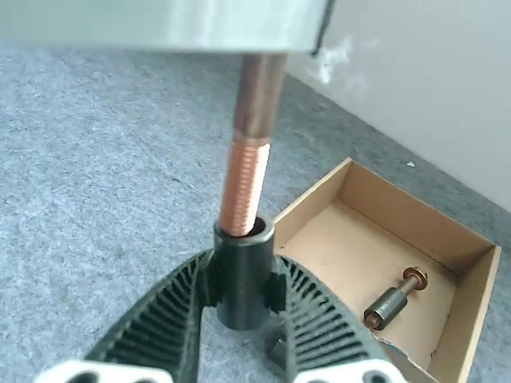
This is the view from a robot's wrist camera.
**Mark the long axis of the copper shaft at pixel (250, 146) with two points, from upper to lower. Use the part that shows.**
(267, 50) and (233, 235)

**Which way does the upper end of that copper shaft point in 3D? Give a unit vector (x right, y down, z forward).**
x=0.18, y=-0.89, z=-0.42

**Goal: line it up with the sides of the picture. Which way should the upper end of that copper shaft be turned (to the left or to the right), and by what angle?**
turn it 11° left

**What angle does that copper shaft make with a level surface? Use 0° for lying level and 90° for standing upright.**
73°

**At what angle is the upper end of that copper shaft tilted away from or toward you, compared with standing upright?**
17° away

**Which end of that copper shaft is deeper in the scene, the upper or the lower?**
lower

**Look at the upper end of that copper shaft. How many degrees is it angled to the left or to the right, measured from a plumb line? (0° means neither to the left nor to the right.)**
1° left

